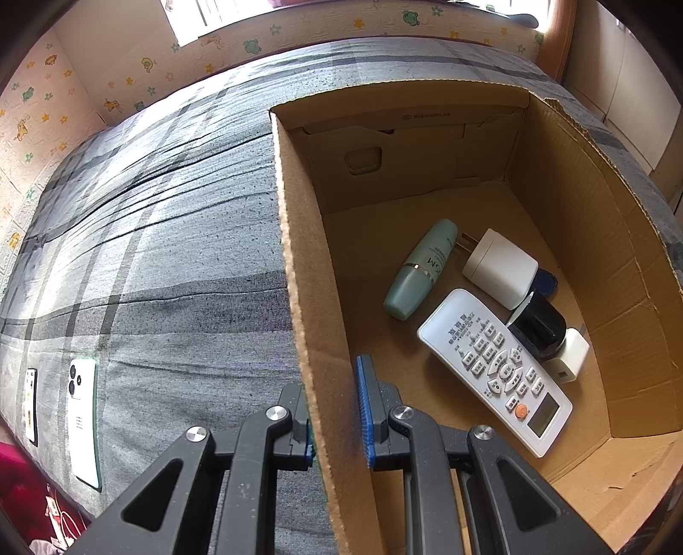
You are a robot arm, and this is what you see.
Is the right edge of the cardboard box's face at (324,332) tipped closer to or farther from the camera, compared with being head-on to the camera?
Farther
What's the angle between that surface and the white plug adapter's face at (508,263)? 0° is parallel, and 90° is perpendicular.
79 degrees
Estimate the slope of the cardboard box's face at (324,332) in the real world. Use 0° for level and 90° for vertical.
77 degrees
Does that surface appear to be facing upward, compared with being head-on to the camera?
Yep
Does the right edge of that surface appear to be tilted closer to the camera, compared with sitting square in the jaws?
Nope
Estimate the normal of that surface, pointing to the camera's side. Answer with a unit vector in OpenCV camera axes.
x=0.92, y=-0.34, z=-0.22
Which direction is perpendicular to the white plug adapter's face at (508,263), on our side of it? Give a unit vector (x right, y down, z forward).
x=-0.17, y=-0.46, z=-0.87
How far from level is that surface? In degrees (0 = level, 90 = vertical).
2 degrees
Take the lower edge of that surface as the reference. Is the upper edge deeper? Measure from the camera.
Yep
